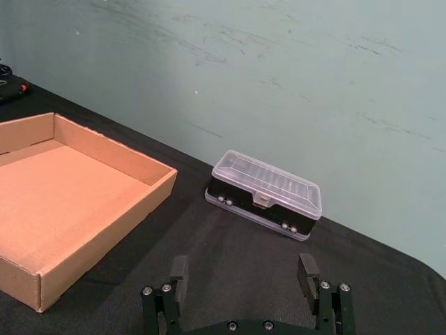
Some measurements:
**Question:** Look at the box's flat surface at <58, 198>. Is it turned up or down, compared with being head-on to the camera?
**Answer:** Up

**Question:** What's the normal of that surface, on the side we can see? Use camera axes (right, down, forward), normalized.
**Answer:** [0.31, -0.85, -0.44]

